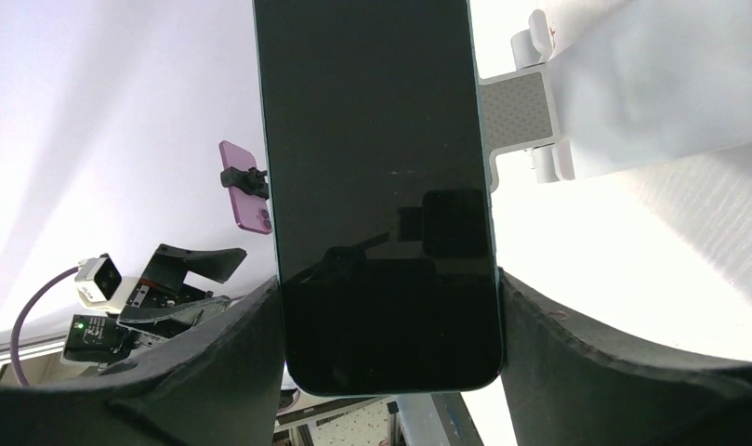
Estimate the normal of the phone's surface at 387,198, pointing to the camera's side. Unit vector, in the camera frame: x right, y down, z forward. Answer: (-0.08, 0.01, -1.00)
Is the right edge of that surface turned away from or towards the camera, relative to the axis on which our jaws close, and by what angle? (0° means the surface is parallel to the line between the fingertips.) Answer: Towards by 2°.
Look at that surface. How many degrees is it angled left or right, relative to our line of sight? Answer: Left by 3°.
